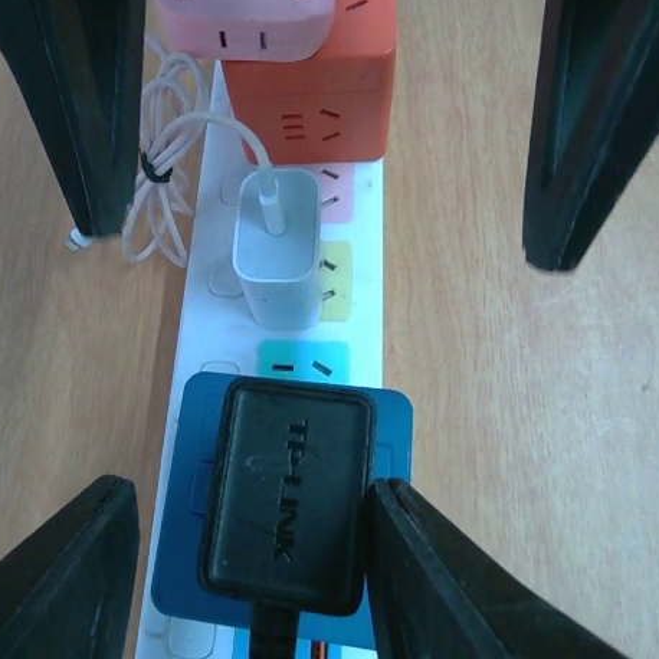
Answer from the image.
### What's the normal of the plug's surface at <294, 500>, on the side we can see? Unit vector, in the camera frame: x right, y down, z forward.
(0.00, -0.31, -0.95)

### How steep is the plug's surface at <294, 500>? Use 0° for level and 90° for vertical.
1°

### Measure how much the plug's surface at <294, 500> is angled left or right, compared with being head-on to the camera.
left by 3°

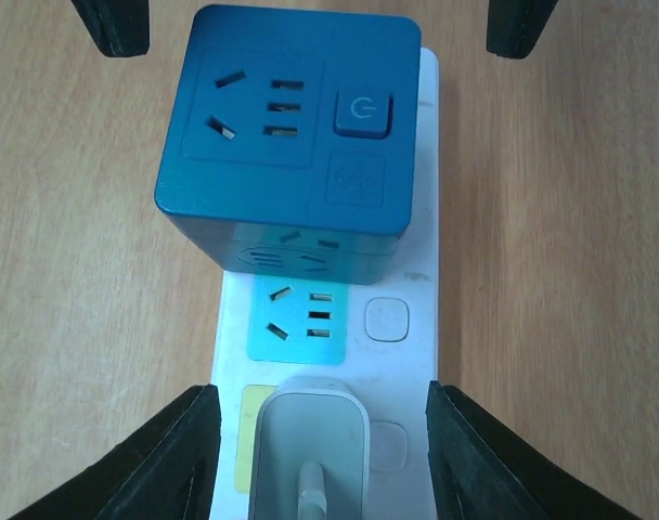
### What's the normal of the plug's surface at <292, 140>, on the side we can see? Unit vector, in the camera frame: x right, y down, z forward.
(0.00, -0.24, -0.97)

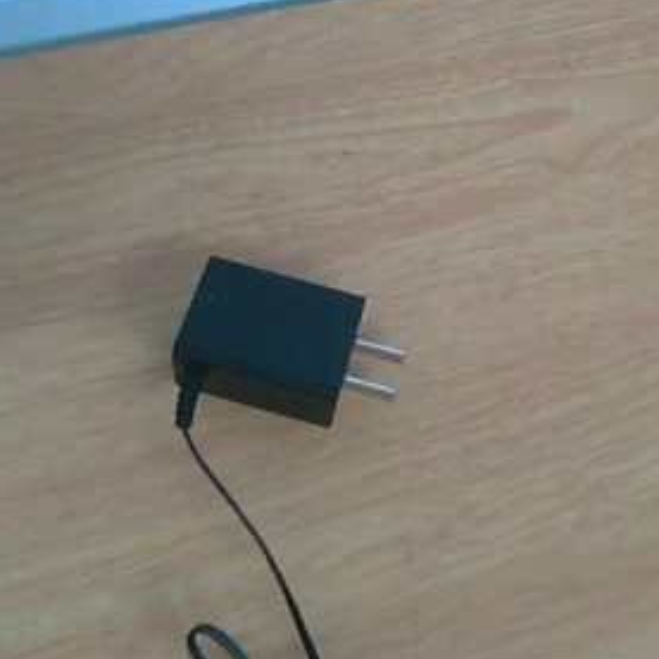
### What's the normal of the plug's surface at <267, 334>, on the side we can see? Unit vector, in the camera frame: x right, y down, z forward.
(0.06, -0.41, -0.91)

